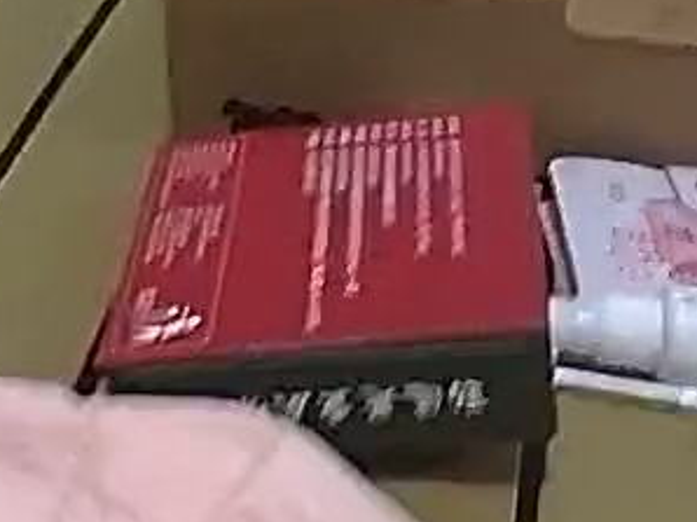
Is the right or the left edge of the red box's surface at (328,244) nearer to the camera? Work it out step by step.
Normal (right, down, forward): x=-0.12, y=-0.80, z=-0.58
Result: Right.
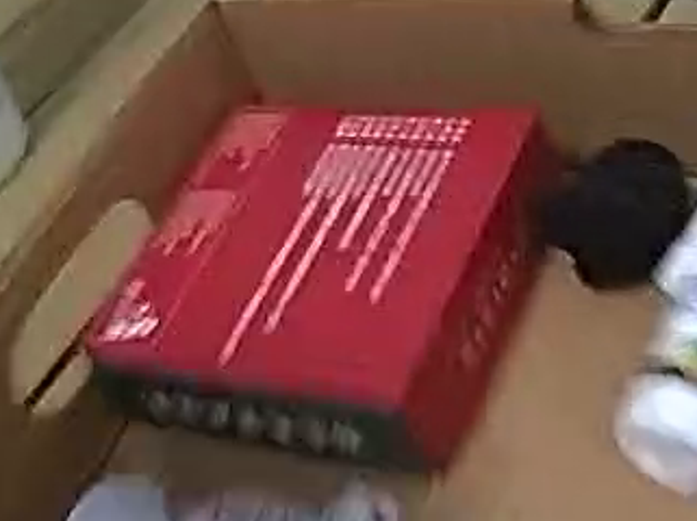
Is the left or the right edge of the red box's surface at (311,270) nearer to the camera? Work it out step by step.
Normal (right, down, forward): x=-0.33, y=-0.66, z=-0.67
Result: Right.
